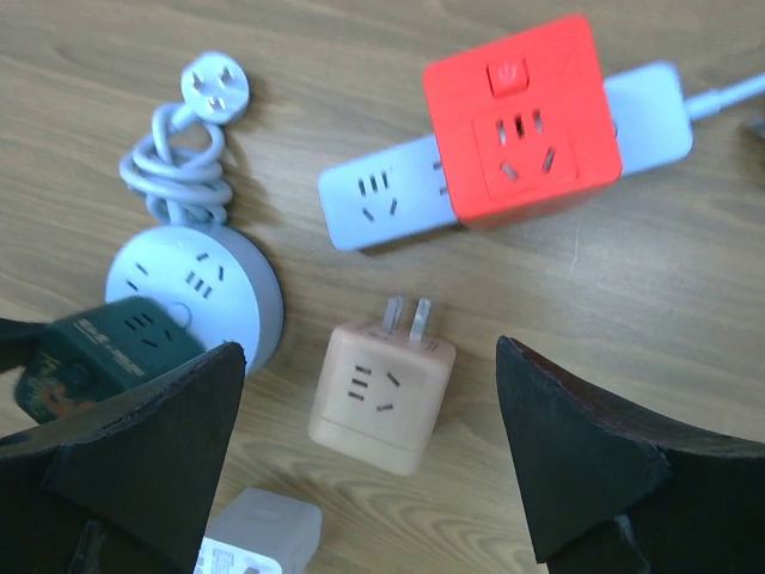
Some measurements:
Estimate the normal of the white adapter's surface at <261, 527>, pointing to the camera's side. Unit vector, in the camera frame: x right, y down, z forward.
[0.15, -0.98, -0.10]
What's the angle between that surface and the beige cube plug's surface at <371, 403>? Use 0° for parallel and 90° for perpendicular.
89 deg
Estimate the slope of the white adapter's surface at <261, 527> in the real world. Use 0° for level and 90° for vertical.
90 deg
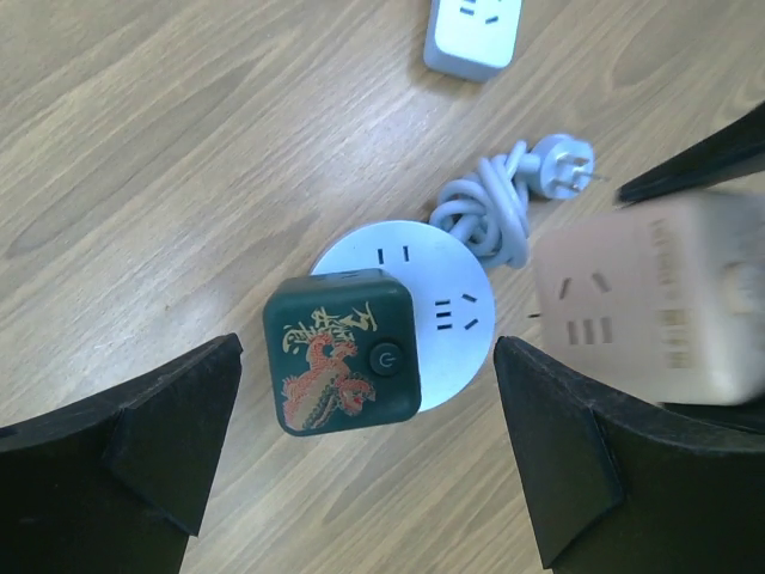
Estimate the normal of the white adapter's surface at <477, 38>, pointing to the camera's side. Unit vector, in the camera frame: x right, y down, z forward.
[0.19, 0.07, -0.98]
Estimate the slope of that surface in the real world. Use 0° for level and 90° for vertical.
1 deg
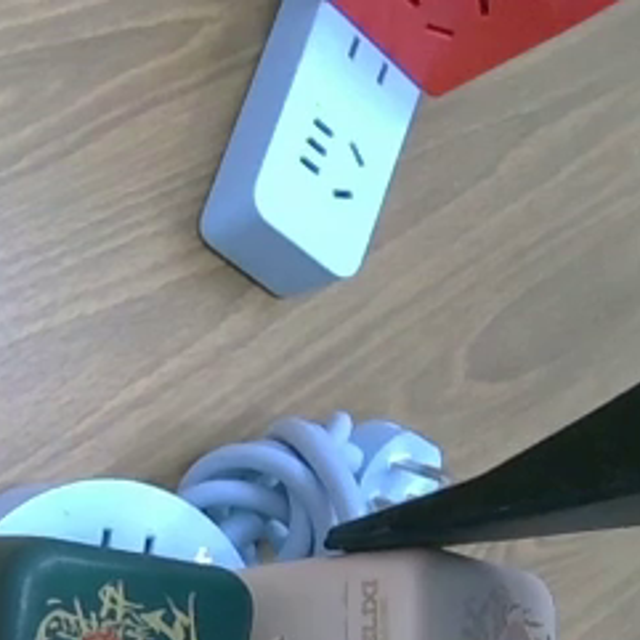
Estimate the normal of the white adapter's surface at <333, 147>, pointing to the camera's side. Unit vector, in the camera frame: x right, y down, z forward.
[0.70, -0.21, -0.68]
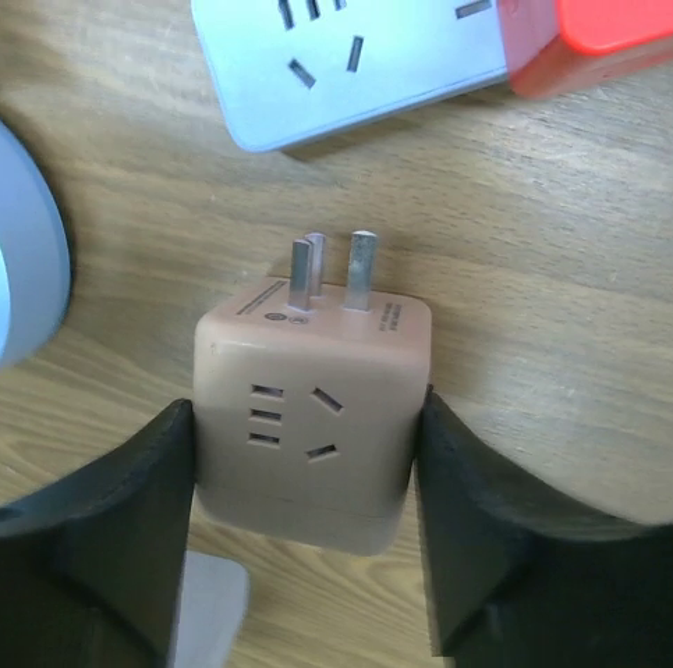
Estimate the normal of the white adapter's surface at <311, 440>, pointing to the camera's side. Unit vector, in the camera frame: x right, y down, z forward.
[-0.15, 0.32, -0.94]
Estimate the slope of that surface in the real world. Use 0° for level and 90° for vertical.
1 deg
